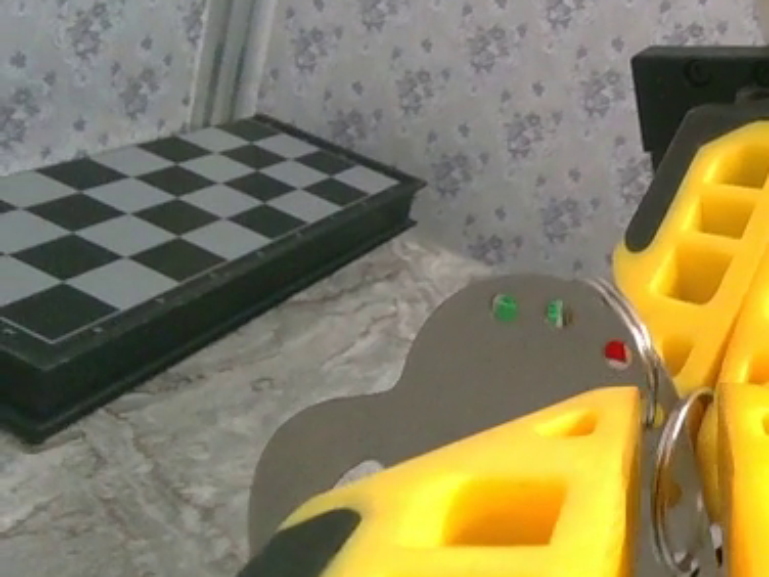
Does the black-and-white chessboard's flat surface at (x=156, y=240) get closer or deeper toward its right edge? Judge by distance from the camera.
deeper

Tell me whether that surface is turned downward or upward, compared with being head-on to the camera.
up

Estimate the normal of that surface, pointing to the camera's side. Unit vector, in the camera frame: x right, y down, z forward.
[0.18, -0.84, -0.51]

